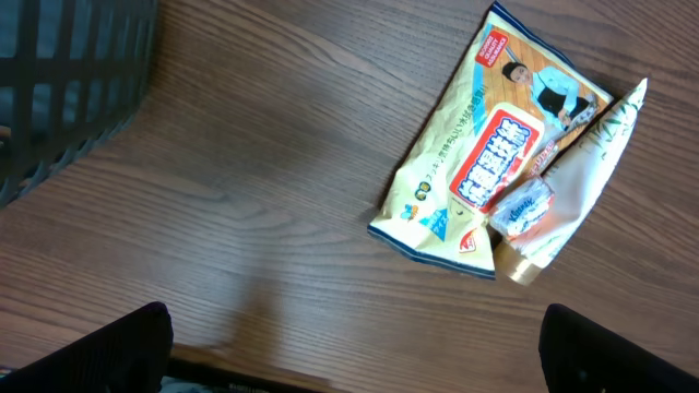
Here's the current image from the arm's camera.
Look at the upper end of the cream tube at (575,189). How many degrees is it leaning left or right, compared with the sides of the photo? 31 deg right
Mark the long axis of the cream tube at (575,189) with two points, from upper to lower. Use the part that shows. (641,78) and (519,283)
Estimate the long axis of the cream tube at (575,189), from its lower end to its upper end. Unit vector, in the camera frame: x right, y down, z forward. x=0.45, y=-0.88, z=-0.13
